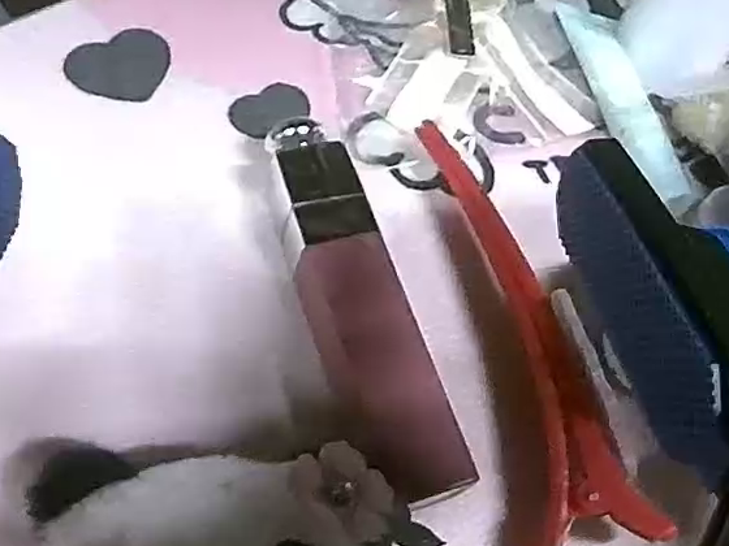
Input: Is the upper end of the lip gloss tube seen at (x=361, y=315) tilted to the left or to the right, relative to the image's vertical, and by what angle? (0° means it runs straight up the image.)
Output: To the left by 20 degrees.
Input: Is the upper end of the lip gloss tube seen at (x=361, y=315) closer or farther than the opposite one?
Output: Farther.
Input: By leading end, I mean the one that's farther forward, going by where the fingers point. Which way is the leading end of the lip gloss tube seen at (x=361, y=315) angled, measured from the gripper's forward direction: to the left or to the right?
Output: To the left.
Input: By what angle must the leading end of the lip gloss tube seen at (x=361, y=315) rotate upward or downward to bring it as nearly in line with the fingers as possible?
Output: Turn it downward by 25 degrees.
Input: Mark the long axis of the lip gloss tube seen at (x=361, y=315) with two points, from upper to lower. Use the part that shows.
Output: (x=293, y=122) and (x=429, y=504)
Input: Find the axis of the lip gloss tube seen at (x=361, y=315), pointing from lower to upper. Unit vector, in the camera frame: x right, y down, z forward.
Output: x=-0.32, y=-0.87, z=0.38
